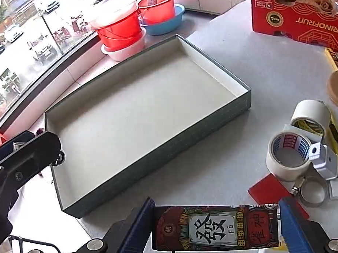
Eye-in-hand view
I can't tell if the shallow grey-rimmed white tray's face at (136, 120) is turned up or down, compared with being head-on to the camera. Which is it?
Up.
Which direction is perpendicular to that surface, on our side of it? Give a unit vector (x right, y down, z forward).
x=-0.25, y=-0.59, z=-0.77
